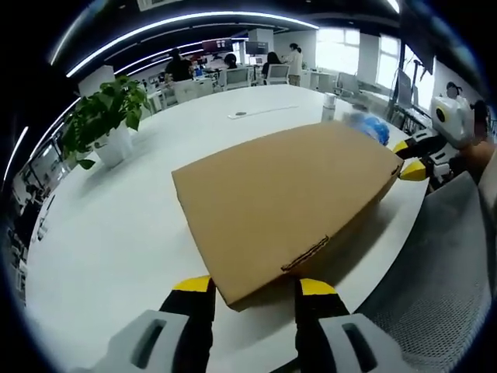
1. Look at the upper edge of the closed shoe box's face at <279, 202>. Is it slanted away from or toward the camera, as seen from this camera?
away from the camera
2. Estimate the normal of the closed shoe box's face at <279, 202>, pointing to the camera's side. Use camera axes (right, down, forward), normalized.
(-0.08, -0.71, -0.70)
